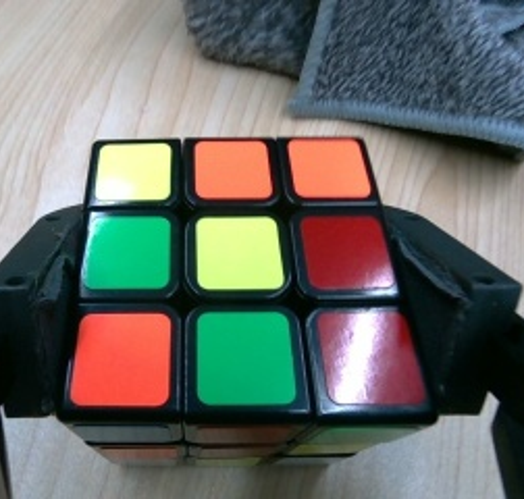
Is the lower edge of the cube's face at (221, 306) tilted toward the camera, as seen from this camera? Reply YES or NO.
YES
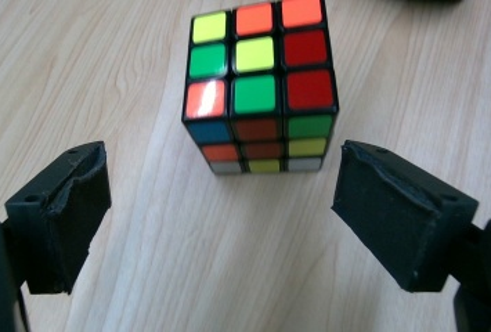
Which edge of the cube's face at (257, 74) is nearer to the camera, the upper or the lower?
the lower edge
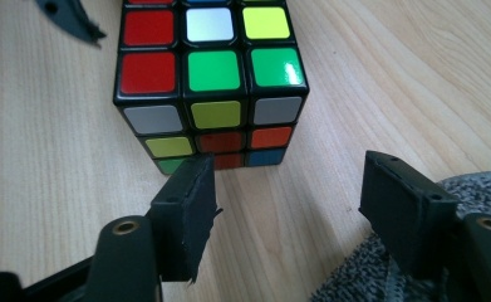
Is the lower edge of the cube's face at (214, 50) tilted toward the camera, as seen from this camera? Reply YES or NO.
YES
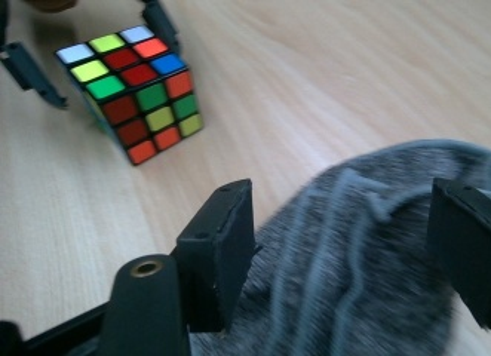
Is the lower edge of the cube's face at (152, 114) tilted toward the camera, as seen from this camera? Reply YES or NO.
NO
